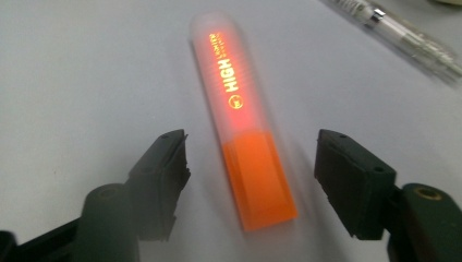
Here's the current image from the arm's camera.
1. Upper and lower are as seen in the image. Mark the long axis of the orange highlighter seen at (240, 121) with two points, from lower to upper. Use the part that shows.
(272, 225) and (207, 15)
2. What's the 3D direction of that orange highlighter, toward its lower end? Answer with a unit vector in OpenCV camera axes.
(0.26, 0.90, -0.36)
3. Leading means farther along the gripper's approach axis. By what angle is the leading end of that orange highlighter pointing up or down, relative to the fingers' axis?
up by 50 deg
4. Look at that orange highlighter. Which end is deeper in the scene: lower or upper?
upper
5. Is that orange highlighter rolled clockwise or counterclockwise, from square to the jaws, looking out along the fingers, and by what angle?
counterclockwise by 19 deg
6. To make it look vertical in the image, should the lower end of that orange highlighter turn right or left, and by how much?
turn it left by 17 deg
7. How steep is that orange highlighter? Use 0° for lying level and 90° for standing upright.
2 deg
